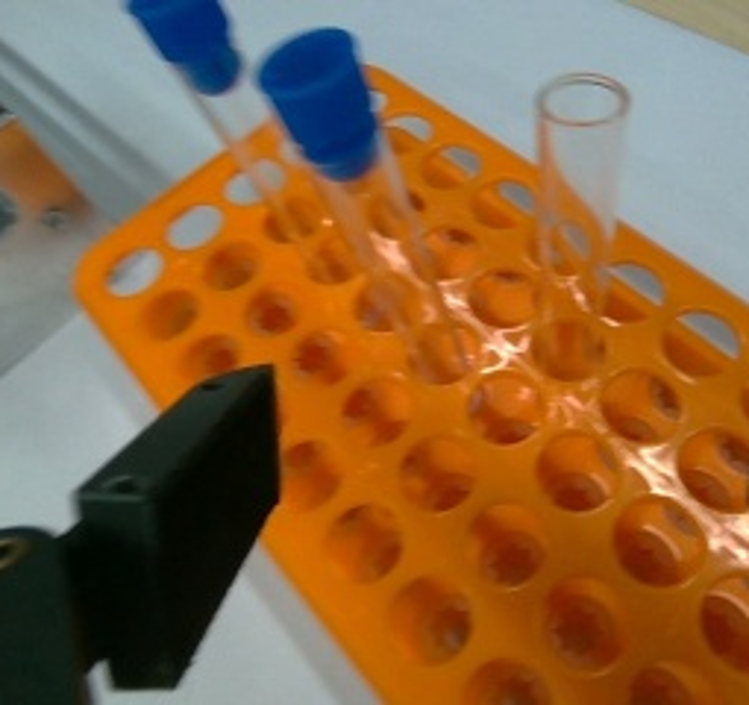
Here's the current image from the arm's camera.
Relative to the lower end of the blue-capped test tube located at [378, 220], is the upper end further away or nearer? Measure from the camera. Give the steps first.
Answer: Ends: upper [293, 38]; lower [453, 380]
Axis, lower to upper (right, down, forward): [-0.29, -0.44, -0.85]
Result: nearer
